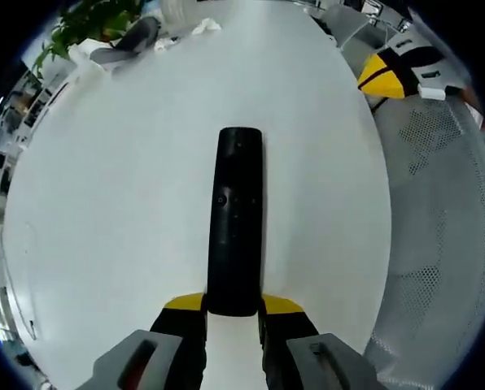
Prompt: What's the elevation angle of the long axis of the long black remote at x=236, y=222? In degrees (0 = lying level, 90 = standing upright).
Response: 1 degree

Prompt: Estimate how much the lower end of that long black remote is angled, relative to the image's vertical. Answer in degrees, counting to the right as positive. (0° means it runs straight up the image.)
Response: -1

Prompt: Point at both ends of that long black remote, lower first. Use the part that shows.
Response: x=234, y=316 and x=237, y=127

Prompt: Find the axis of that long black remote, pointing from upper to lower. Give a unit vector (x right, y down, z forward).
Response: x=-0.01, y=0.97, z=-0.25

